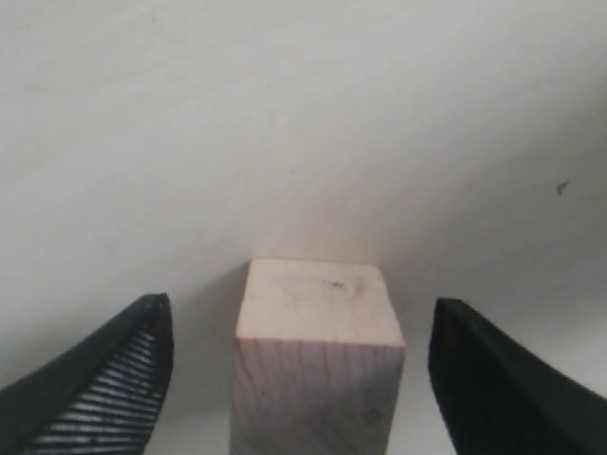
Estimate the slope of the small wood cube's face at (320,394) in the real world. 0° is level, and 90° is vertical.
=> 0 degrees.
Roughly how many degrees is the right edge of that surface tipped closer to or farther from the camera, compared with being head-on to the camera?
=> 3 degrees farther from the camera.
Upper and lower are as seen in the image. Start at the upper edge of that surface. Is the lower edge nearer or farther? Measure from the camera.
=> Farther.
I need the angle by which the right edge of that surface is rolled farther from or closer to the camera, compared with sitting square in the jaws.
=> 0 degrees.
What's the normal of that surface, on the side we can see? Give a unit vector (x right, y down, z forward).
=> x=0.01, y=0.36, z=-0.93
